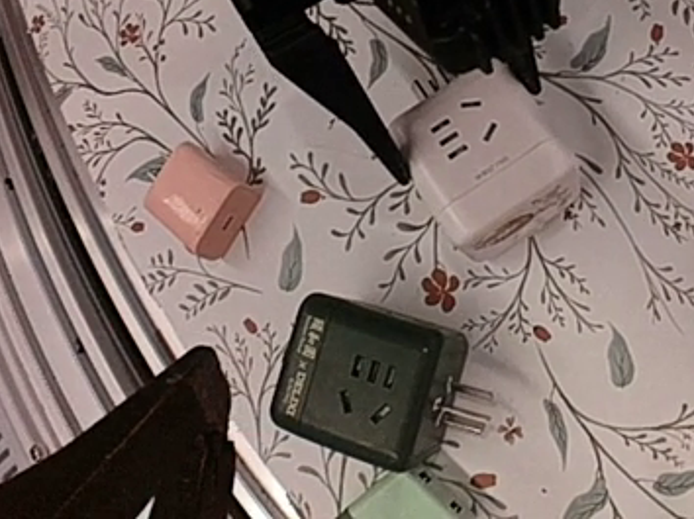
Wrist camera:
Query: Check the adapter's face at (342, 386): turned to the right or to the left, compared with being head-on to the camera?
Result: left
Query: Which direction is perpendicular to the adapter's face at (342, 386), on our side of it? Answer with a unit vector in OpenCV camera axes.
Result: x=-0.33, y=-0.13, z=-0.93
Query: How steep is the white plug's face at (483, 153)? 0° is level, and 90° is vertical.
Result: 3°
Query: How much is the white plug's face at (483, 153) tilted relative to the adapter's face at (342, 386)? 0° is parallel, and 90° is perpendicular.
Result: 2°
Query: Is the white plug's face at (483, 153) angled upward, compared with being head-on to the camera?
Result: yes
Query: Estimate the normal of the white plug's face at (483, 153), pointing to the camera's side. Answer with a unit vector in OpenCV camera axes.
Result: x=-0.30, y=-0.12, z=-0.95
